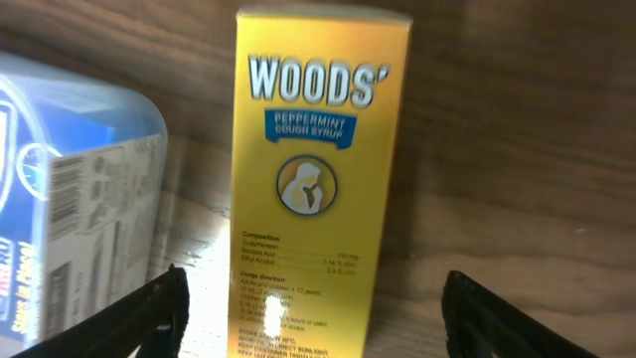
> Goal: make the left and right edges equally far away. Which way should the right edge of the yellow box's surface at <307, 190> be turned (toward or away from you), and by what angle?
turn it away from me by 5 deg
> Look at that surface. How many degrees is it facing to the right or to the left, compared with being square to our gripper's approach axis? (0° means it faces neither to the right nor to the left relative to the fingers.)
to the left by 3 deg
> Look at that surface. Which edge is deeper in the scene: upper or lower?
the lower edge
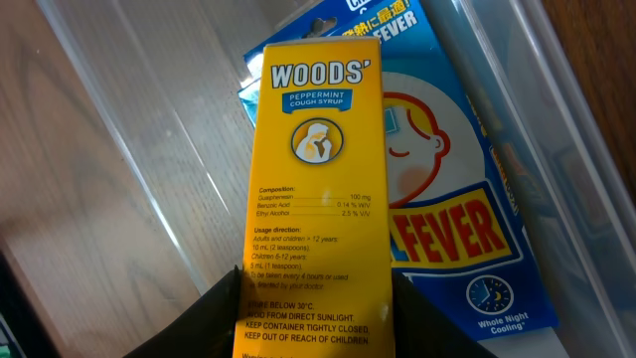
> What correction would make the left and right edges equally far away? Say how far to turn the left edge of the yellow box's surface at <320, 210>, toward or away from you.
turn it toward me by 7 deg
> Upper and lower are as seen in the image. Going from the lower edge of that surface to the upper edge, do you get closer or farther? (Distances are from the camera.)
farther
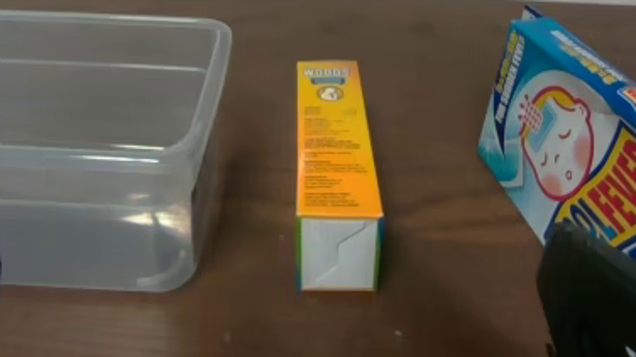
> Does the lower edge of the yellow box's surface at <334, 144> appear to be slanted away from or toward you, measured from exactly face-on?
toward me
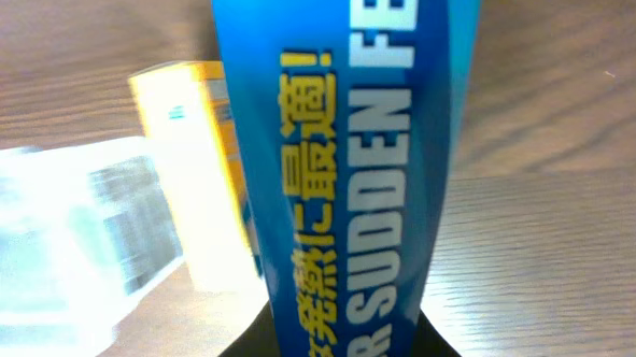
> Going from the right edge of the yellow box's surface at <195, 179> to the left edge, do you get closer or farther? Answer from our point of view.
farther
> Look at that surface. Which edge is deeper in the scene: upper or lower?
the lower edge
